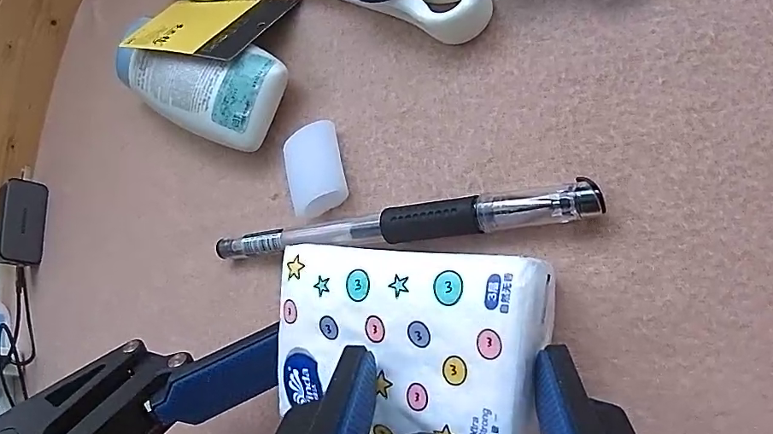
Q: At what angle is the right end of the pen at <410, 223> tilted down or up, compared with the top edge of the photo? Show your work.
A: Ends: right <604, 200>; left <216, 248>
Result: Up by 7 deg.
